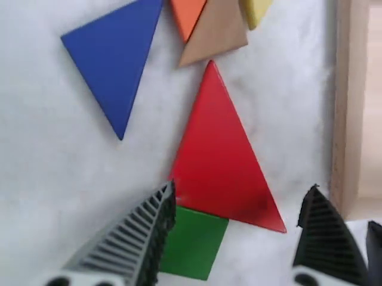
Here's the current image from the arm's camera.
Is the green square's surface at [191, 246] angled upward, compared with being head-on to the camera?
No.
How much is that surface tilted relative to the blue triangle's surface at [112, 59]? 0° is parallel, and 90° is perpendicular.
3 degrees.
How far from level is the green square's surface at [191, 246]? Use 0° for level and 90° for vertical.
4 degrees.
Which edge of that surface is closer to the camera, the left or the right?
Left.
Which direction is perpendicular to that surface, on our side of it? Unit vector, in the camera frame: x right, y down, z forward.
(0.20, 0.23, -0.95)
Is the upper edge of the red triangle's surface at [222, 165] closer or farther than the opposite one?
Closer.
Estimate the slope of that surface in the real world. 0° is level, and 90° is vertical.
2 degrees.
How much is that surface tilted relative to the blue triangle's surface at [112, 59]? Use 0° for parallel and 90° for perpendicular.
1 degree.
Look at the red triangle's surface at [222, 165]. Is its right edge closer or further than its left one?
Further.
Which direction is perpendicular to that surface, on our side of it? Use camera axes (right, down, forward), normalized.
(0.20, 0.19, -0.96)
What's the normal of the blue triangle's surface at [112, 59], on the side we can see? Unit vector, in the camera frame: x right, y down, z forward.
(0.19, 0.18, -0.97)
